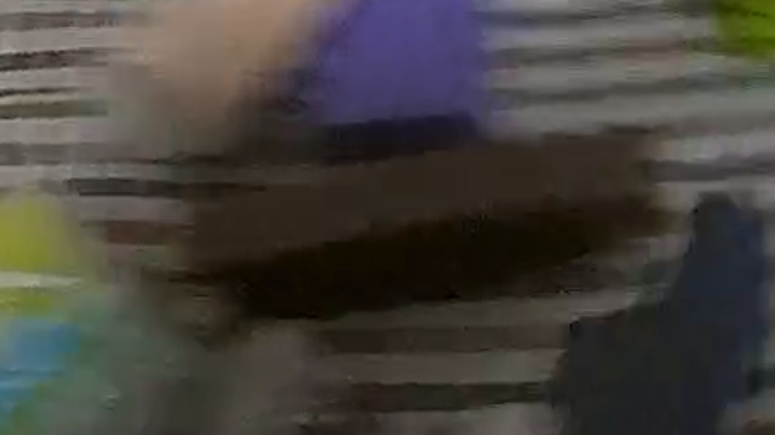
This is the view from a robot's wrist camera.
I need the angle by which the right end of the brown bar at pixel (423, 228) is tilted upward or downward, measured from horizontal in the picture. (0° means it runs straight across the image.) Upward by 11°
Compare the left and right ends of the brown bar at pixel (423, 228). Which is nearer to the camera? The right end
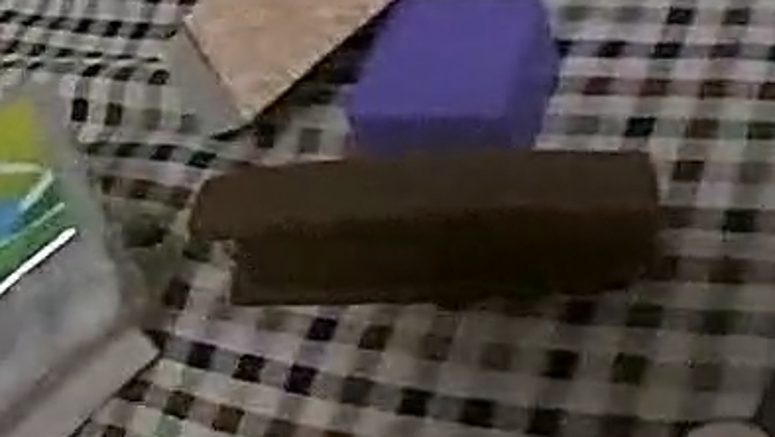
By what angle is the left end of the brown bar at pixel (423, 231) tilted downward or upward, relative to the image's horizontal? Downward by 2°
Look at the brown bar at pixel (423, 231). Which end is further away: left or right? The left end
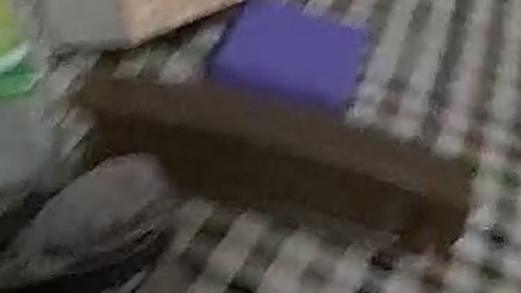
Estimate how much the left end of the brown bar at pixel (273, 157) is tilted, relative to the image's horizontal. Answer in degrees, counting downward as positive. -17
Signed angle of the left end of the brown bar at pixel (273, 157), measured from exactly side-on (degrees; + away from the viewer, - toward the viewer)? 3
